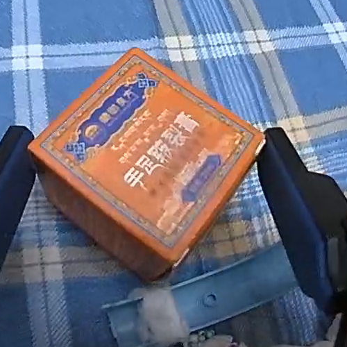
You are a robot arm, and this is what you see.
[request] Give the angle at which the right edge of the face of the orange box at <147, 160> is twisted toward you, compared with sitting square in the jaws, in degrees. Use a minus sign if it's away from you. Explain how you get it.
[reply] Normal (right, down, forward): x=0.10, y=-0.32, z=-0.94
Line between the fingertips: x=1.00, y=-0.01, z=0.07
Result: -2
